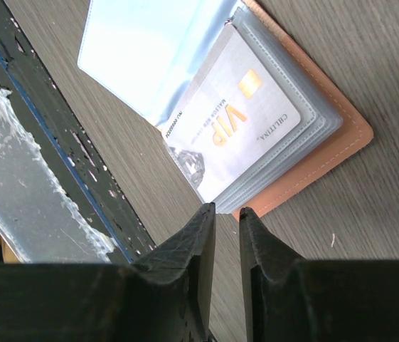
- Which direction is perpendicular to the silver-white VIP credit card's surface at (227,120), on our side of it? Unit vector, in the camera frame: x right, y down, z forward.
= (-0.71, 0.33, -0.62)
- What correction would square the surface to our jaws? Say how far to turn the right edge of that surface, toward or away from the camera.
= turn it away from the camera by 40 degrees
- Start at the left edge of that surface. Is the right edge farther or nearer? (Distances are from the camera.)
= nearer
